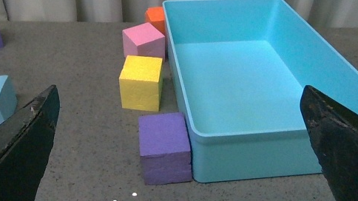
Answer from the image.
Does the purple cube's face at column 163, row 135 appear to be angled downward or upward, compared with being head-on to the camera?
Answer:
upward
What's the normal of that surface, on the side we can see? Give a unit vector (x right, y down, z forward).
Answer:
[0.02, -0.69, -0.72]
